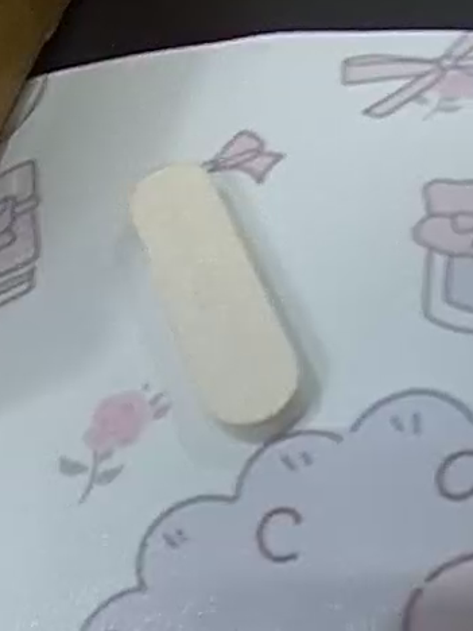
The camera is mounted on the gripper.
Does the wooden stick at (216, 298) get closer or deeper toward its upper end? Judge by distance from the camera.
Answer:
Deeper.
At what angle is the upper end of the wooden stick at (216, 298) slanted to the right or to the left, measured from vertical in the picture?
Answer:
To the left by 22 degrees.
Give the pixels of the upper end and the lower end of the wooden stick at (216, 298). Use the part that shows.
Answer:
(164, 167) and (270, 431)
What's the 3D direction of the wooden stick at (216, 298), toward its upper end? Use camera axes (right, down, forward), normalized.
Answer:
x=-0.32, y=-0.76, z=0.57
